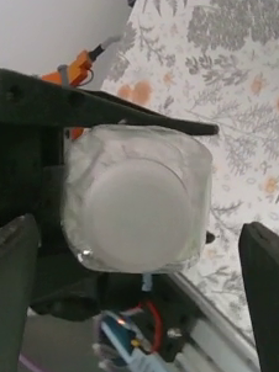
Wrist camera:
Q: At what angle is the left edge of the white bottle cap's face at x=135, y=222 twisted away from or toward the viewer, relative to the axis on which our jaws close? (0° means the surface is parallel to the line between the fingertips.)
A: Away from the viewer by 1 degree
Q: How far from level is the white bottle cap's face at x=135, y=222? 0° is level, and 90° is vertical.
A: 53 degrees
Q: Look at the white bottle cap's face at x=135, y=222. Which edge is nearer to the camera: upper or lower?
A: The upper edge
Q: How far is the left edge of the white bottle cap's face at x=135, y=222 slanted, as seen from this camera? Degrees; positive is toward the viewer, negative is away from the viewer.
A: -2
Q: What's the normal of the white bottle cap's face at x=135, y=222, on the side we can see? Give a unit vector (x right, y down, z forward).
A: [-0.02, 0.14, -0.99]
